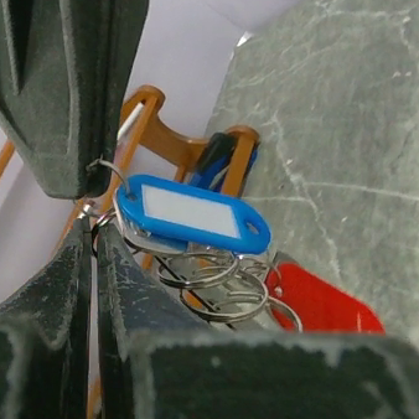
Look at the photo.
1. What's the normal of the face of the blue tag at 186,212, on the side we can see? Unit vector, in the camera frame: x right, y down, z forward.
x=0.41, y=-0.65, z=-0.64
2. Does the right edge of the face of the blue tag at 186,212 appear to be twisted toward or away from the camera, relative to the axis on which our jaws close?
away
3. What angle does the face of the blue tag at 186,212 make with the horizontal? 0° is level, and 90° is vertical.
75°
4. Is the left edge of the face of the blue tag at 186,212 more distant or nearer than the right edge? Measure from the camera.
nearer
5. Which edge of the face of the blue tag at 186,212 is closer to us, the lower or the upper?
lower
